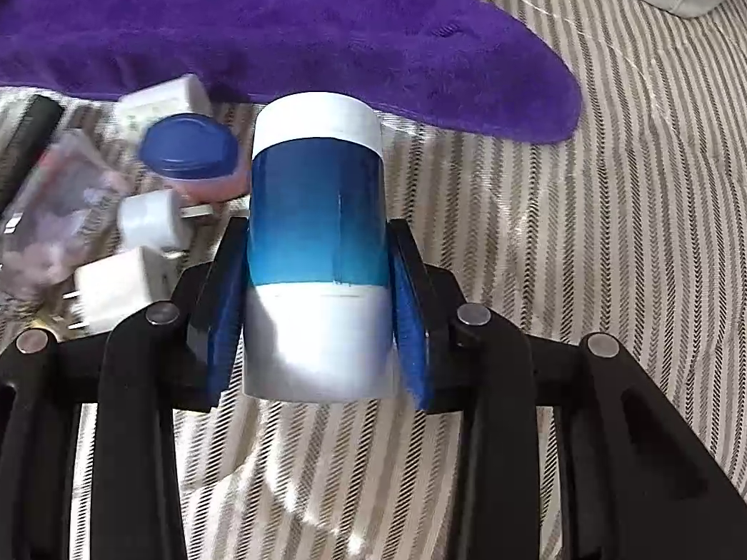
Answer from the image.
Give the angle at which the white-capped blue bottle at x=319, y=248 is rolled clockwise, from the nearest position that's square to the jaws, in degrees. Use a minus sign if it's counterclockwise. 0
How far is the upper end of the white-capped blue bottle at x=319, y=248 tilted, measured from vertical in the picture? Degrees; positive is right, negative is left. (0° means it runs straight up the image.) 0
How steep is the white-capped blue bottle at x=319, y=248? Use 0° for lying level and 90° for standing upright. 5°
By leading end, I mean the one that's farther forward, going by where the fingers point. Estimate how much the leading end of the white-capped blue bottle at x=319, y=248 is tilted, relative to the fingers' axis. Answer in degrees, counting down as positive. -49
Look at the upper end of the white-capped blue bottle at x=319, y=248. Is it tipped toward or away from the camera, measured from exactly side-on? Away
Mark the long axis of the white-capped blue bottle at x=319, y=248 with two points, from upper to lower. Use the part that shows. x=320, y=92 and x=318, y=402
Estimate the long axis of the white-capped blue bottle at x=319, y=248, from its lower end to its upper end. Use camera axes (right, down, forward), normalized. x=-0.03, y=-1.00, z=0.09
